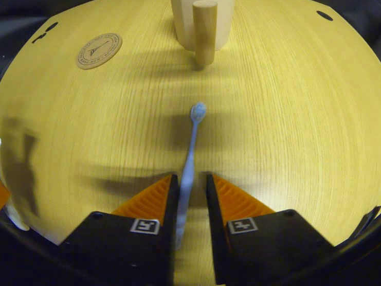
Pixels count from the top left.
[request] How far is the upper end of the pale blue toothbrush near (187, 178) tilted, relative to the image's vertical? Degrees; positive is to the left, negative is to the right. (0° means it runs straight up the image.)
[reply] -8
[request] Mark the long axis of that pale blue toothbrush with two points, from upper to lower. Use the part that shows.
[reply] (198, 102) and (176, 250)
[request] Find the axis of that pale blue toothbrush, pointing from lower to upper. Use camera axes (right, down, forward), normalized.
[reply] (0.12, -0.97, 0.23)
